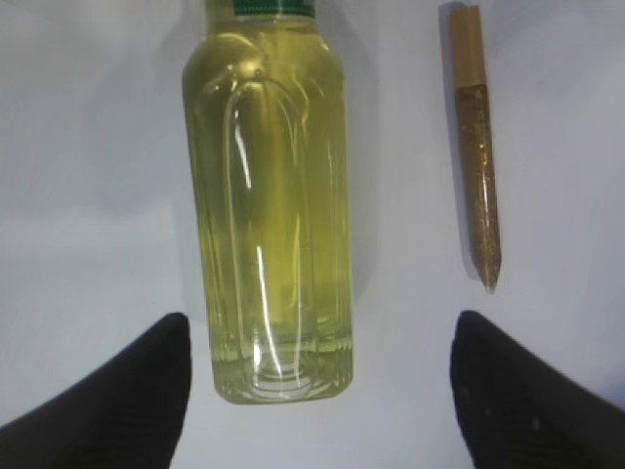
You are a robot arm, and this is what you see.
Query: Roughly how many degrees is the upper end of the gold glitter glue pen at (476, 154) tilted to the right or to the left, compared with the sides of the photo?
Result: To the left by 6°
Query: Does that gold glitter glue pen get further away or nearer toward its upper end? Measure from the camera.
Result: Nearer
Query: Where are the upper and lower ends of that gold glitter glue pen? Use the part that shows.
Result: (463, 8) and (490, 292)
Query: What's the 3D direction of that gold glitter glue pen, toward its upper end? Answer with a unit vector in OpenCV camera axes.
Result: x=-0.19, y=-0.93, z=-0.30
